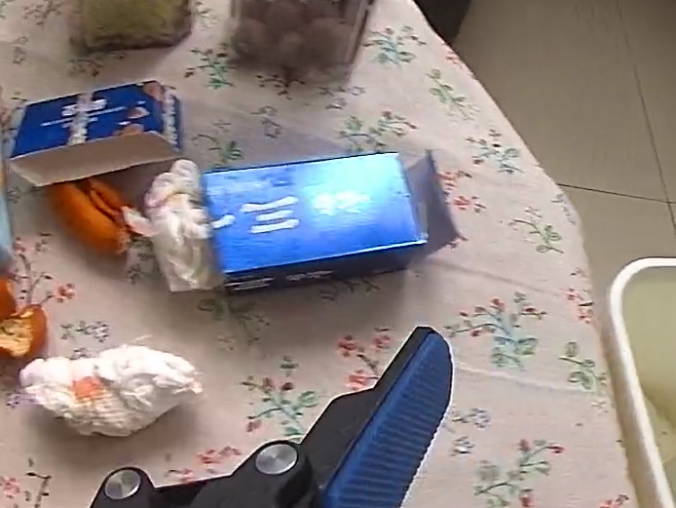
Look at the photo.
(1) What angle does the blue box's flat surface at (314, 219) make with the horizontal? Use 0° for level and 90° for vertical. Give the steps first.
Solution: Normal (right, down, forward): x=0.10, y=-0.45, z=-0.89
Up: x=0.09, y=-0.46, z=-0.89
Result: 1 degree
